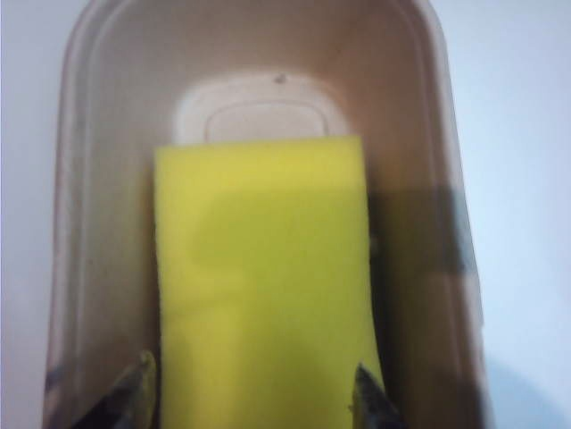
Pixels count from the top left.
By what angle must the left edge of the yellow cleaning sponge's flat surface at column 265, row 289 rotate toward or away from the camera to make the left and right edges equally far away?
Turn it 5° toward the camera.
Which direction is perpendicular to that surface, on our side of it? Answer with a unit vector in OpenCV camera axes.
[-0.03, -0.21, -0.98]
